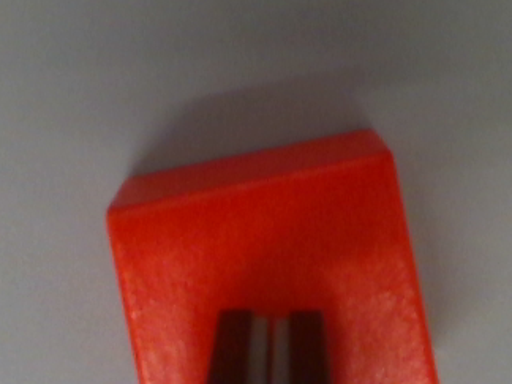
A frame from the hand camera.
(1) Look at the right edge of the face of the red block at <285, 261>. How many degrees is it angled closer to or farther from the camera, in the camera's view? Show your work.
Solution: Normal (right, down, forward): (0.01, 0.20, -0.98)
Result: farther by 2 degrees
